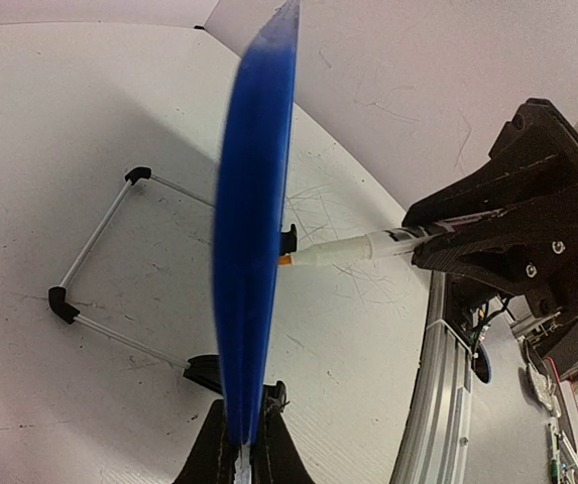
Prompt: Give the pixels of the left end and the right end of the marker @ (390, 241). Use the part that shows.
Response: (279, 266) and (501, 212)

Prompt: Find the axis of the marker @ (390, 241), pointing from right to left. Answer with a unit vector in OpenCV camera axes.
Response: [-0.98, 0.21, -0.02]

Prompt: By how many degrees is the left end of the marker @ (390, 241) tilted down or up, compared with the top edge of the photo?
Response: 14 deg down

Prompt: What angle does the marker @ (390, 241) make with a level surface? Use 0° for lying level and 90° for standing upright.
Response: 43 deg

